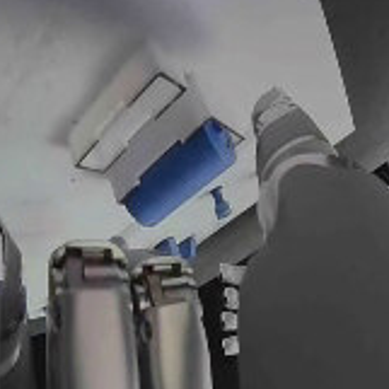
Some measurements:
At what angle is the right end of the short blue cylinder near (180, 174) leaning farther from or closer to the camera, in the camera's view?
24 deg closer to the camera.
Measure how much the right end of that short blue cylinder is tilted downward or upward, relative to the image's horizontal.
40 deg upward.
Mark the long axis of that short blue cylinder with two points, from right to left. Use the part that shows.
(229, 134) and (131, 215)
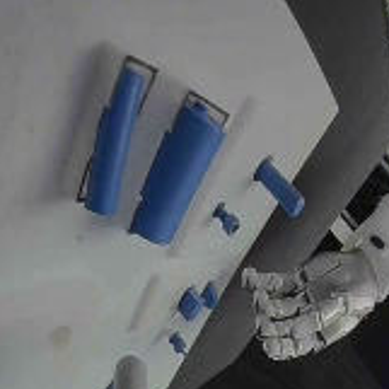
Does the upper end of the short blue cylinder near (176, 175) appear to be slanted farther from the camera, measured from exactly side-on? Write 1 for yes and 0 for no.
0
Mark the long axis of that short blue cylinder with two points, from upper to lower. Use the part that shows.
(209, 109) and (147, 240)
